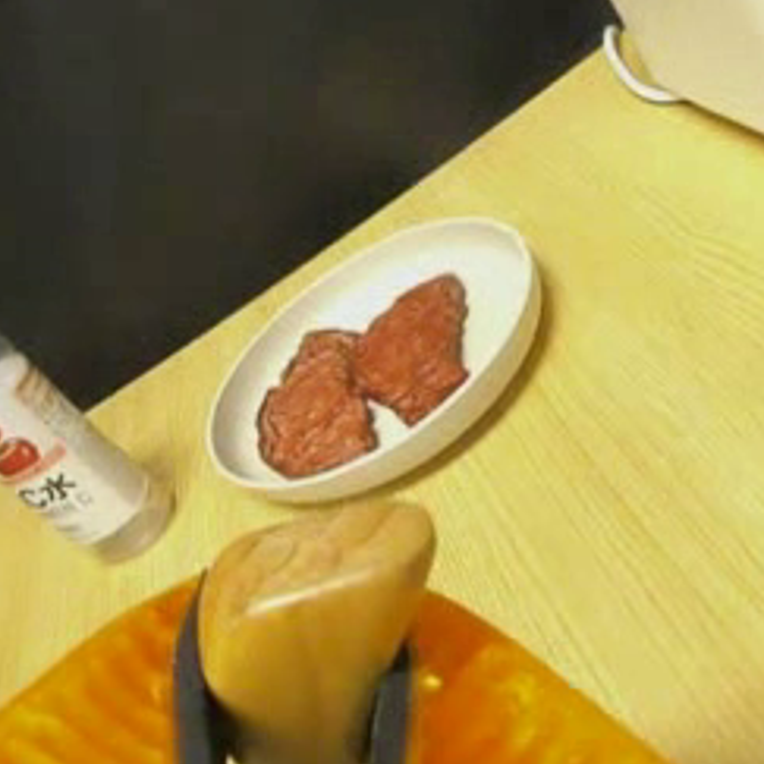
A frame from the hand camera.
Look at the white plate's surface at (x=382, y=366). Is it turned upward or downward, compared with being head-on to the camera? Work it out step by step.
Normal (right, down, forward): x=-0.55, y=-0.65, z=-0.52
Result: Upward

